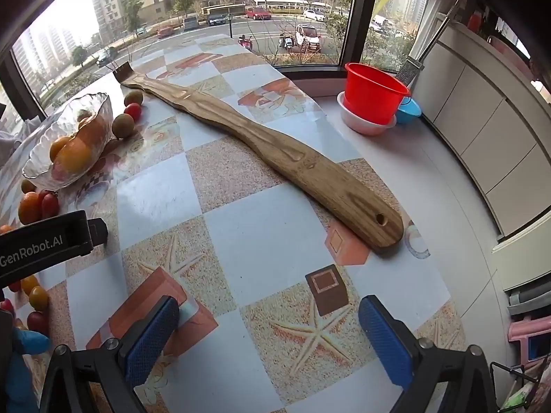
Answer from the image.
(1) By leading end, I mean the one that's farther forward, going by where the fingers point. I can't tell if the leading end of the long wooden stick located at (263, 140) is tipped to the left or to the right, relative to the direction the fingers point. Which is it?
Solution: Left
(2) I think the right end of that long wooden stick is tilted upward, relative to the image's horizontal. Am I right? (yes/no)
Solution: No
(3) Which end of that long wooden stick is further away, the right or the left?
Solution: Left
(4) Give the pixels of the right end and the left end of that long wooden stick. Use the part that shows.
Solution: (399, 239) and (112, 73)
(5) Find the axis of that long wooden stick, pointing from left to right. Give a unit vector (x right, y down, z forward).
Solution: [0.75, 0.58, -0.31]
